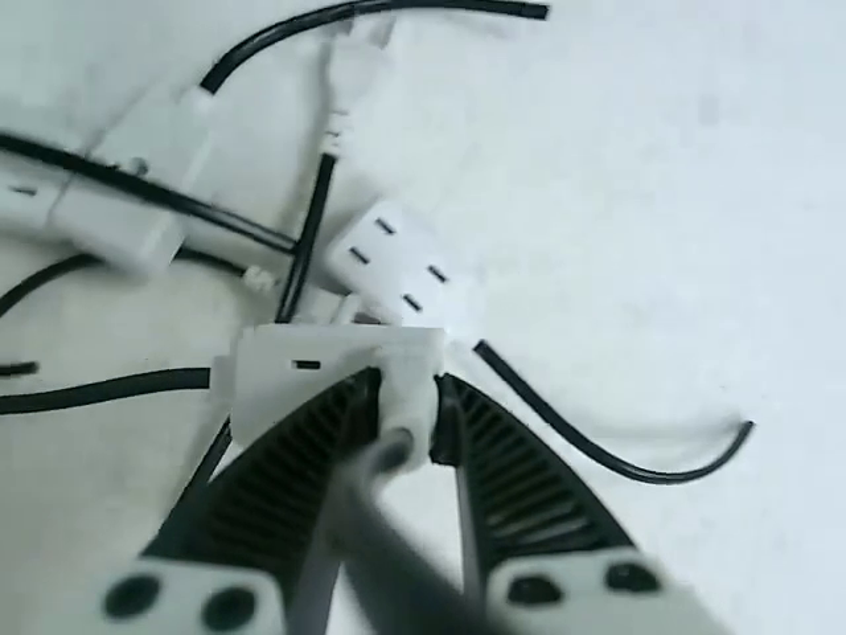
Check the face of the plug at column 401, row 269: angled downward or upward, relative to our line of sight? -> up
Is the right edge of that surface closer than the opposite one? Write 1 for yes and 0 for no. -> 0
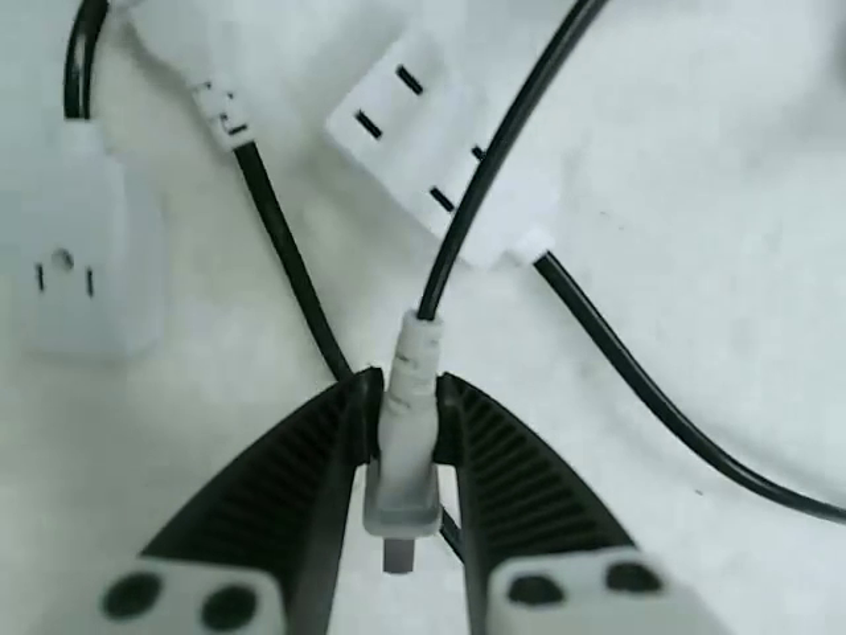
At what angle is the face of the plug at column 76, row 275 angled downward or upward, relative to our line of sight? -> 10° down
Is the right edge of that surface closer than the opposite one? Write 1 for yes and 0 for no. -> 1
